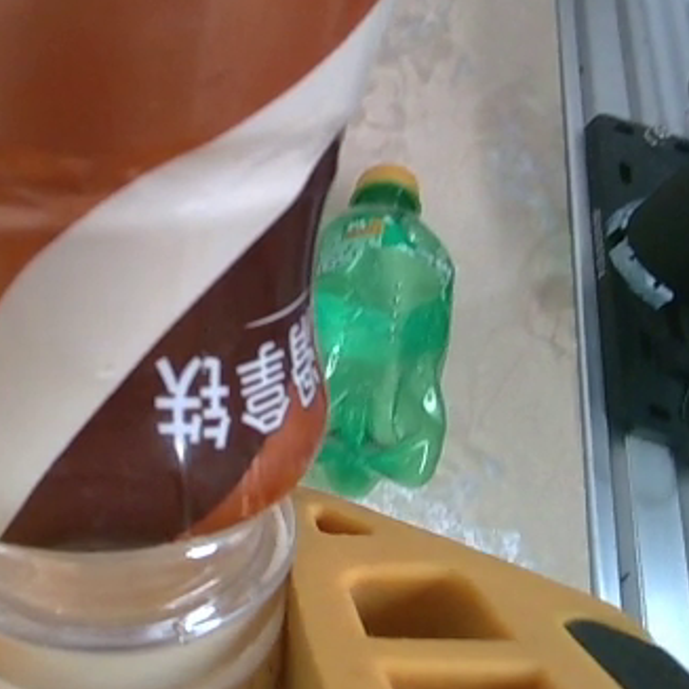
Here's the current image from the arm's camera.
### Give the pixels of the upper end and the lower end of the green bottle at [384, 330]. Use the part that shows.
[381, 165] and [386, 502]

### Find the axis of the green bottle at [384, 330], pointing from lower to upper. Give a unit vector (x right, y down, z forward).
x=0.03, y=-0.86, z=0.50

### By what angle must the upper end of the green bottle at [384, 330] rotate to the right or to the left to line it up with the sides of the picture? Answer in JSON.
{"turn": "right", "degrees": 1}

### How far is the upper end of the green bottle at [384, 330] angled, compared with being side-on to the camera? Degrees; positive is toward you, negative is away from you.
-32

